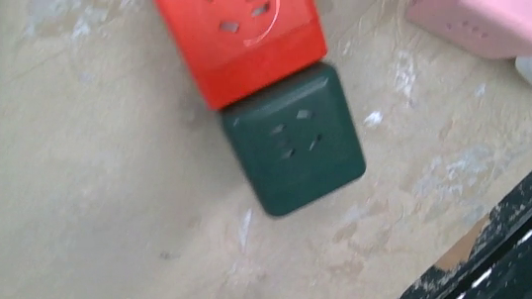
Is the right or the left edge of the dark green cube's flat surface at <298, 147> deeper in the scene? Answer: Right.
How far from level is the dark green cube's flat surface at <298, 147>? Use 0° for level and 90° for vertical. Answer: 8°.
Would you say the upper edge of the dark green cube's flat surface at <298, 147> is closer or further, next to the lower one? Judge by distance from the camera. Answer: Closer.
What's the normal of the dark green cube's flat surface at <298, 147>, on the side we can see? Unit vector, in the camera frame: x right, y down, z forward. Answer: (0.22, 0.25, -0.94)
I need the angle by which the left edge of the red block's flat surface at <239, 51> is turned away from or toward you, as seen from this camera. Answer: Toward by 9°.
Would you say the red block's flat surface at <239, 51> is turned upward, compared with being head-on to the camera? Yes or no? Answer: No.
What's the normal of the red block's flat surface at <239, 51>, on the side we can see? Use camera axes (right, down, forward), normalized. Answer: (0.20, 0.34, -0.92)
